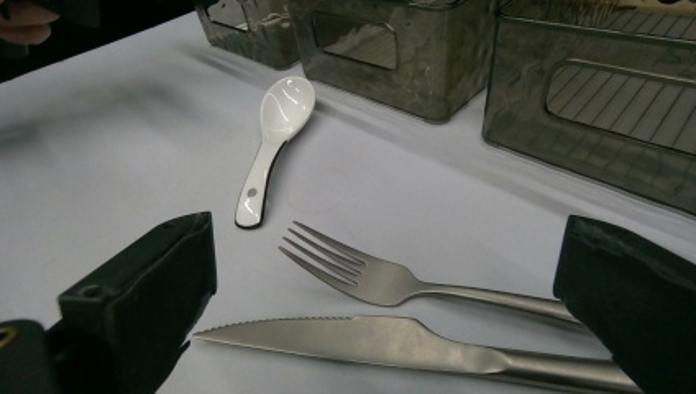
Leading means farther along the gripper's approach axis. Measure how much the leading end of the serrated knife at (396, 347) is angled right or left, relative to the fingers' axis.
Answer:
75° left
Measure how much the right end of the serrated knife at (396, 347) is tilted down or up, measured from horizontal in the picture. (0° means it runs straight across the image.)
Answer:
7° down
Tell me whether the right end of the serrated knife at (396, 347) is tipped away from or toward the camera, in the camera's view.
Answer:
toward
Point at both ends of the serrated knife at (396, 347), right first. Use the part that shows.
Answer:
(638, 378) and (197, 321)
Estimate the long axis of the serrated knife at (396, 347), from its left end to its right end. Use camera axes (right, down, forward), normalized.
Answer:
x=0.96, y=0.02, z=-0.26
